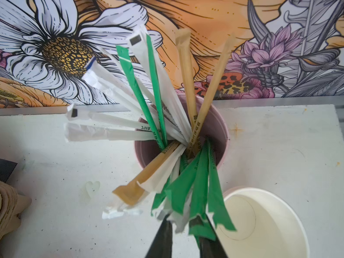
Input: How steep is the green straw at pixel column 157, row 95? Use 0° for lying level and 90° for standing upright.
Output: 56°
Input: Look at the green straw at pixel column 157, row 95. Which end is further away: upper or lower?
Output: lower
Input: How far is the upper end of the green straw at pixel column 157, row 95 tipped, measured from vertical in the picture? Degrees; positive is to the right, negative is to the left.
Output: -10
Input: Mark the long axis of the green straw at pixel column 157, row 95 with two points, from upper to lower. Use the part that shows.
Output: column 147, row 34 and column 165, row 145
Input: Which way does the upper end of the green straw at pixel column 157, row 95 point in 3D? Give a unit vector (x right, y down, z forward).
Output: (-0.10, -0.81, -0.58)
